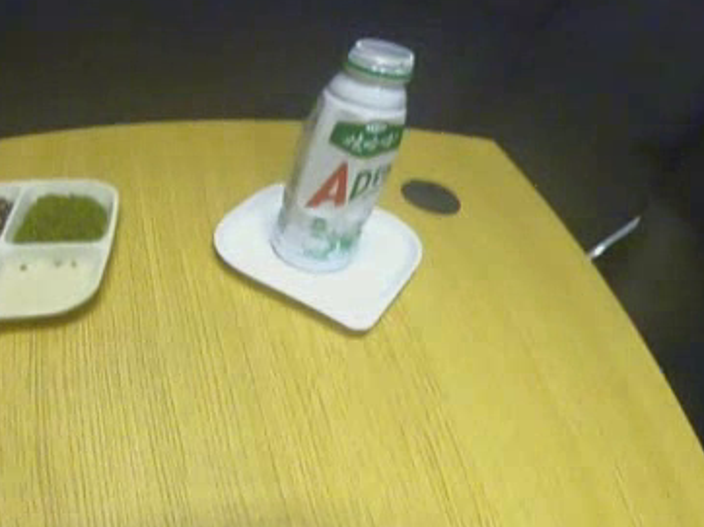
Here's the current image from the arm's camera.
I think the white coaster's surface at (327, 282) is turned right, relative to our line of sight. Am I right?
Yes.
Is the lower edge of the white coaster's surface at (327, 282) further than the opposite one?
No.
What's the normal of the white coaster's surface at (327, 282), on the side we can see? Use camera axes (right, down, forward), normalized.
(0.26, -0.71, -0.66)
